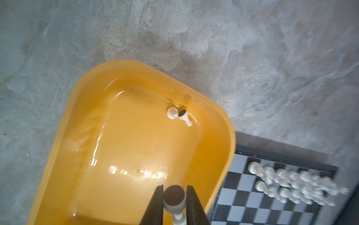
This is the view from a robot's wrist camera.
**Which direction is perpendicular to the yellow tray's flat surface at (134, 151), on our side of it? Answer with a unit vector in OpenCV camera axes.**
[0.23, 0.14, -0.96]

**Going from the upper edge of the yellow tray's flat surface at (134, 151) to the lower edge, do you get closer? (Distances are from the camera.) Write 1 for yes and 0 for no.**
0

